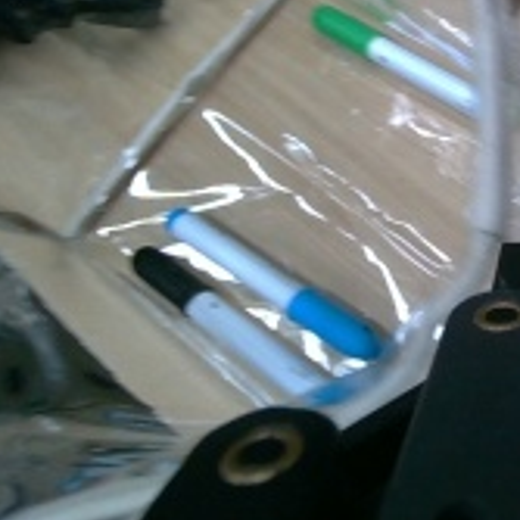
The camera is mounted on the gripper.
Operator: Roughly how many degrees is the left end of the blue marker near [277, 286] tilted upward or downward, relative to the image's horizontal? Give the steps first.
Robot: Ends: left [169, 213]; right [377, 353]
Result: 34 deg up
